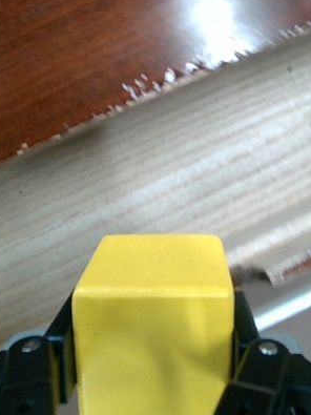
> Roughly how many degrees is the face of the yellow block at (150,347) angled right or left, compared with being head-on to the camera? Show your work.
Normal (right, down, forward): (-0.05, 0.25, -0.97)
Result: 4° left
